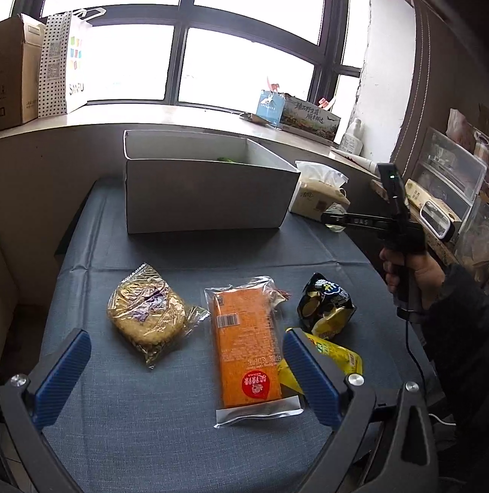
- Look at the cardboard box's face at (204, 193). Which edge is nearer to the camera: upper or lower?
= upper
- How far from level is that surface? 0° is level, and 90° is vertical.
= 90 deg
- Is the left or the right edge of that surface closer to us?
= left
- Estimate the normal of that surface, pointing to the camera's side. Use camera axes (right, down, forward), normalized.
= (0.42, 0.63, -0.65)
